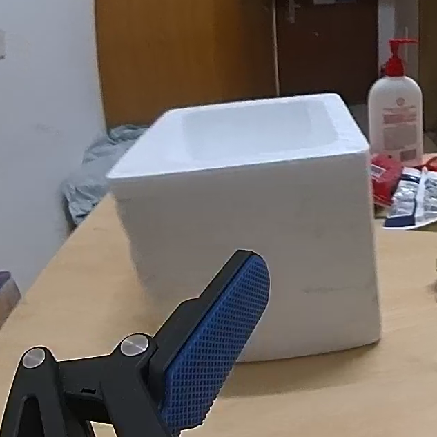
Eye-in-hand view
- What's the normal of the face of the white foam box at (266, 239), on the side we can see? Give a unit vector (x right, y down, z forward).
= x=-0.09, y=0.46, z=-0.88
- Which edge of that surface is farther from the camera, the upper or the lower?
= lower
